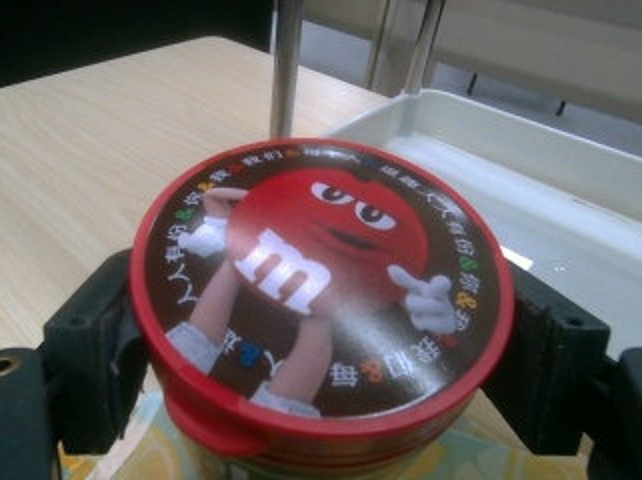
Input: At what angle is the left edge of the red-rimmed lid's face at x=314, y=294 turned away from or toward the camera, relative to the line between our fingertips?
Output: toward by 2°
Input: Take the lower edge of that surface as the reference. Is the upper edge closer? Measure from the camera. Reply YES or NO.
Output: NO
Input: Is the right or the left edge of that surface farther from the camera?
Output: right
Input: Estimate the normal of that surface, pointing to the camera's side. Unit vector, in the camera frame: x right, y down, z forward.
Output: (0.14, -0.66, -0.74)
